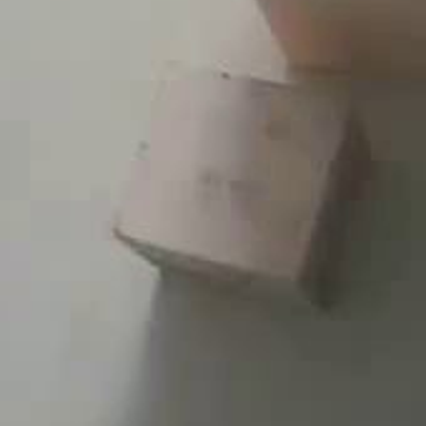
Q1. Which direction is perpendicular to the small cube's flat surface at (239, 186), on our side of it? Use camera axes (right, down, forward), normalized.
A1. [-0.23, -0.24, -0.95]

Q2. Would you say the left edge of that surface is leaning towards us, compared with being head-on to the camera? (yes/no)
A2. no

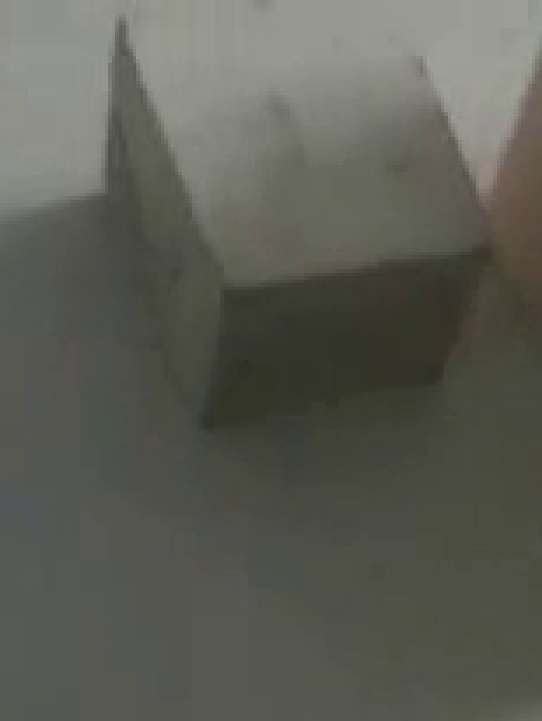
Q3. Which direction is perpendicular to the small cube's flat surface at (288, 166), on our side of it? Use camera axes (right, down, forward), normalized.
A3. [0.13, -0.47, -0.88]

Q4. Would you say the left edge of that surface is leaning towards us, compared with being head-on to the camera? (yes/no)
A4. yes

